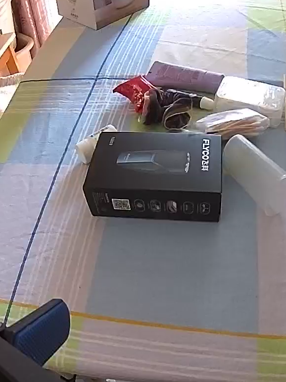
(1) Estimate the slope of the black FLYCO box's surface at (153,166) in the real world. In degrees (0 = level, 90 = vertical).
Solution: 1°
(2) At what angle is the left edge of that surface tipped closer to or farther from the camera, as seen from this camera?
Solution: 5° farther from the camera
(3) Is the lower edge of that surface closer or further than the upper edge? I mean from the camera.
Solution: closer
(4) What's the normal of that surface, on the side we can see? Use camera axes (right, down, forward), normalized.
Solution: (-0.09, -0.64, -0.77)
